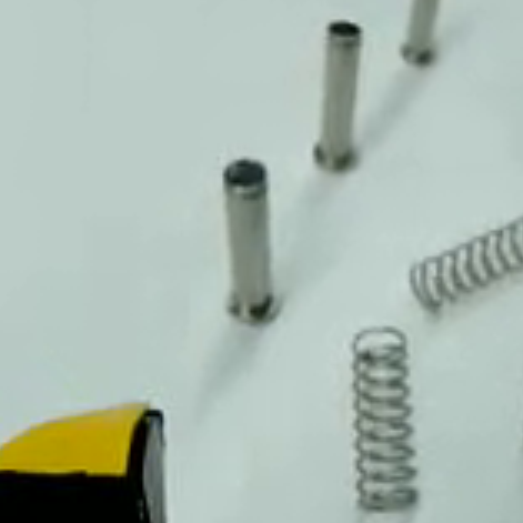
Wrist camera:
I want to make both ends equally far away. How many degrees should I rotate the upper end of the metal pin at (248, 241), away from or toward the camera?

Turn it away from the camera by 51°.

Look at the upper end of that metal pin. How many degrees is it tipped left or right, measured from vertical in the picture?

Left by 4°.

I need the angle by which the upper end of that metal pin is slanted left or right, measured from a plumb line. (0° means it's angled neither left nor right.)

0°.

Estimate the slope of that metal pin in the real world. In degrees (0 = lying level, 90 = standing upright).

89°.

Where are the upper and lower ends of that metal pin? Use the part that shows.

(243, 161) and (254, 322)

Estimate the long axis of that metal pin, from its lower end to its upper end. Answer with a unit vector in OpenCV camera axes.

[-0.03, -0.62, -0.79]

